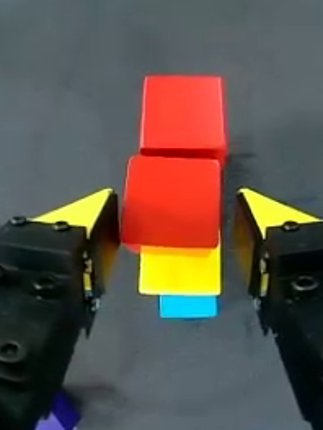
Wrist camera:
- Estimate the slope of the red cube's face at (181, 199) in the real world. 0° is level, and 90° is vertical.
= 5°
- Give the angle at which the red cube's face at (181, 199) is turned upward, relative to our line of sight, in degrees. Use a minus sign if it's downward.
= 10
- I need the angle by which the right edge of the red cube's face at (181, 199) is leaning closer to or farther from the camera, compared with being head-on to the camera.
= 2° closer to the camera
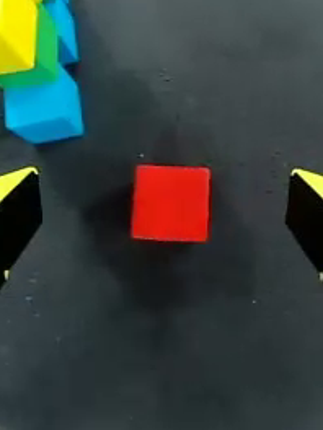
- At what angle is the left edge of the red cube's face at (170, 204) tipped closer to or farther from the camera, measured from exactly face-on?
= 4° farther from the camera
